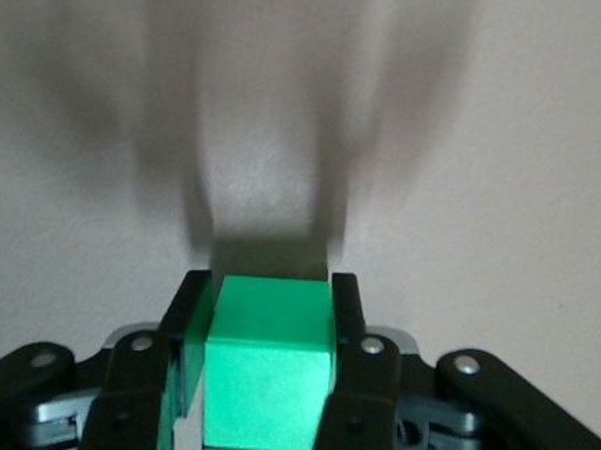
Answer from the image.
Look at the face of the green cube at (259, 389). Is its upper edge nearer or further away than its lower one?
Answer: Nearer
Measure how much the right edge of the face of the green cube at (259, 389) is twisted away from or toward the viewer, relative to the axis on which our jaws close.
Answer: 3 degrees toward
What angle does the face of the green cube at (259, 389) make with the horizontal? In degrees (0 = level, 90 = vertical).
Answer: 7 degrees
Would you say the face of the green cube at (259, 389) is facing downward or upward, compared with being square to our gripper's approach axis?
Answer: Down
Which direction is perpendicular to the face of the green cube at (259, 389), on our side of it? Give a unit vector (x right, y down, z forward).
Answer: [-0.06, 0.41, -0.91]
